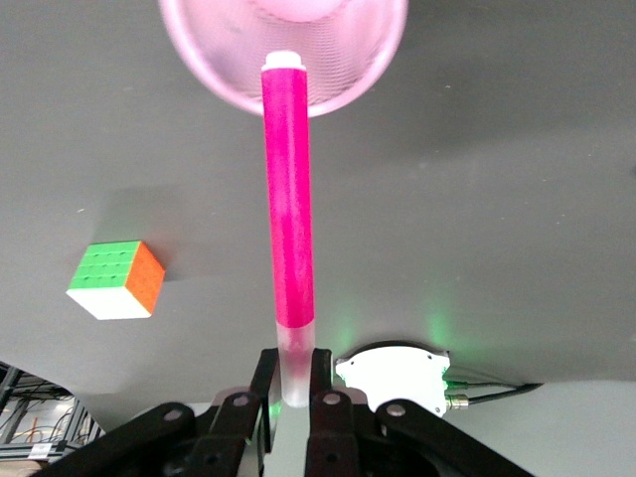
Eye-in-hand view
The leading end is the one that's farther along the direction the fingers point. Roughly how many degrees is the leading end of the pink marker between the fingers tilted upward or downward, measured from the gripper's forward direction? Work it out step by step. Ends: lower (x=297, y=407); upper (x=283, y=52)
Axis, upper to lower (right, down, forward): [0.01, 0.91, 0.41]
Fingers: [0.01, -0.08, 1.00]
Result: 70° down.
